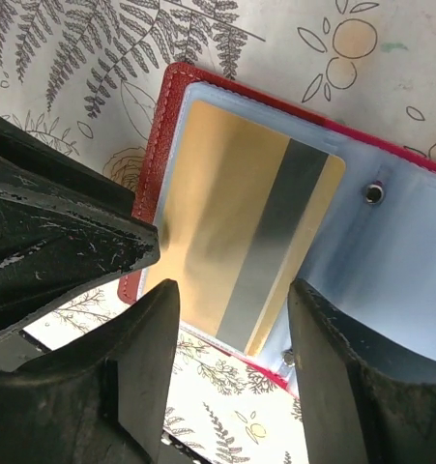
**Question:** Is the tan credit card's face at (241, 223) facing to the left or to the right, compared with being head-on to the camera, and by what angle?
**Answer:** To the left by 21 degrees.

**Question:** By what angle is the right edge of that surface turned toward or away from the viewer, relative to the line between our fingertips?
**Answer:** Toward the viewer by 20 degrees.

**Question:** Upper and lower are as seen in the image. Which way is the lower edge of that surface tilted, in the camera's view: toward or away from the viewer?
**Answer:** Away from the viewer.

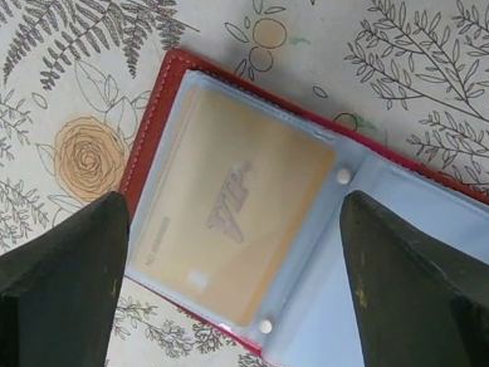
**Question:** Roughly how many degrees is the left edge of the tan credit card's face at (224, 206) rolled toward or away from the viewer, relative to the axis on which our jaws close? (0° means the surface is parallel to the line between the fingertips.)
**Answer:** Away from the viewer by 16 degrees.

